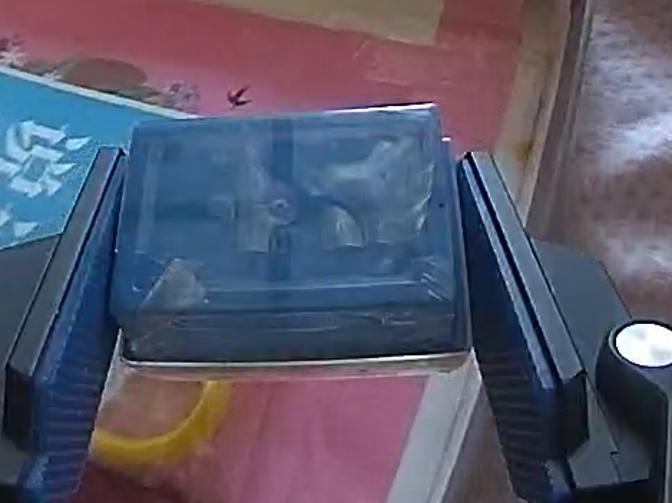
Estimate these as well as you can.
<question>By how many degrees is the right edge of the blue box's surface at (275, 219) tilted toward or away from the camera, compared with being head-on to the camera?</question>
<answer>Toward the camera by 6°.</answer>
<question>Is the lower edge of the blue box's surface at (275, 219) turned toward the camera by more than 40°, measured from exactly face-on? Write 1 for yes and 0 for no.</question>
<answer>0</answer>
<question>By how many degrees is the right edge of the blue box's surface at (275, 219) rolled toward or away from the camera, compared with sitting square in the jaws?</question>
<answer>Toward the camera by 5°.</answer>
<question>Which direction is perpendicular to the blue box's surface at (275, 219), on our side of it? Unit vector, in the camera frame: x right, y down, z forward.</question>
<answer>x=-0.04, y=-0.42, z=-0.90</answer>
